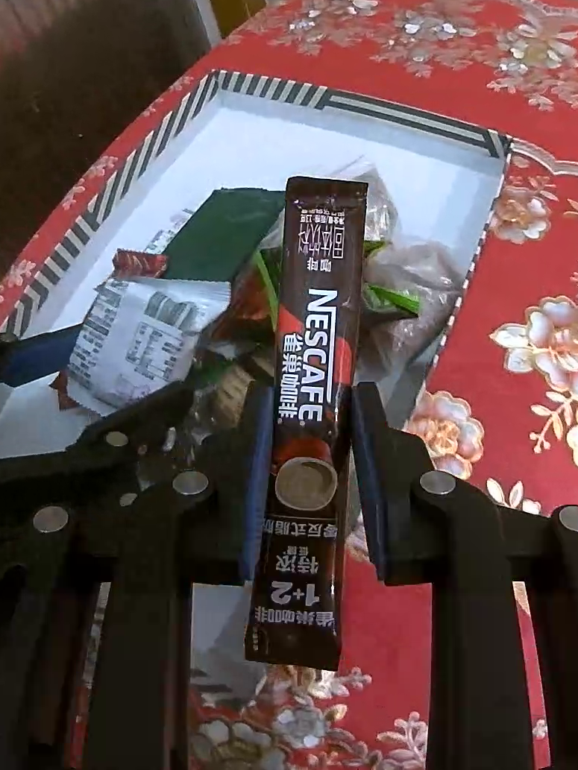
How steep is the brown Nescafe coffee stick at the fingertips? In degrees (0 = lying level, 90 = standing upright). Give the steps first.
Ends: lower 290,668; upper 327,178
Axis, upper to lower (right, down, forward): (-0.09, 0.98, -0.16)
Up: (-0.17, -0.29, -0.94)
Result: 7 degrees.
